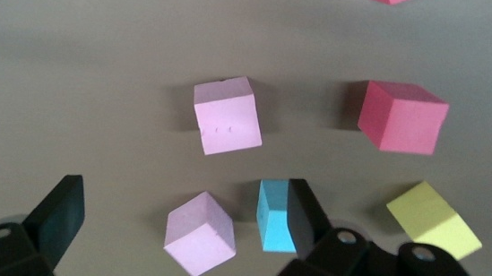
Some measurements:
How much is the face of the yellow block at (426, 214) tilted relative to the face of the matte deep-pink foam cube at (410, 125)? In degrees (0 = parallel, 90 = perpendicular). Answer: 90°
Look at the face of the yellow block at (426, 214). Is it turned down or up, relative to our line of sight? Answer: up
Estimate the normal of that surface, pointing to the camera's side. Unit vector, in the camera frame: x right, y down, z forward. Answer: (-0.60, -0.67, -0.43)
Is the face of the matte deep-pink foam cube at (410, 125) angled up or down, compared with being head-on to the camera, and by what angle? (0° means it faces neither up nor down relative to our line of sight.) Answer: 29° down
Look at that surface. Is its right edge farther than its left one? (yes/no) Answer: yes
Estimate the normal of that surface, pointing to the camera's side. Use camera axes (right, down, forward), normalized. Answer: (0.09, 0.49, -0.87)
